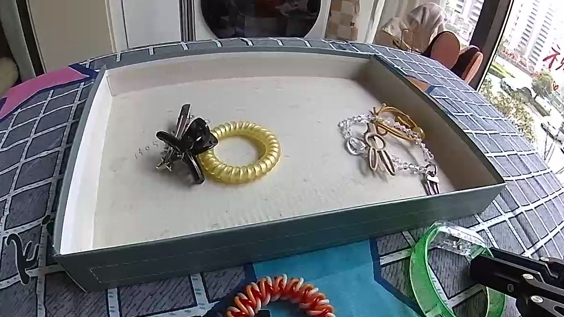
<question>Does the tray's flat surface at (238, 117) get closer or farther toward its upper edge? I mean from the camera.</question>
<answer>farther</answer>
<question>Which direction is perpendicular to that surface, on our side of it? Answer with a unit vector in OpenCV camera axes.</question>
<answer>(0.14, -0.76, -0.63)</answer>
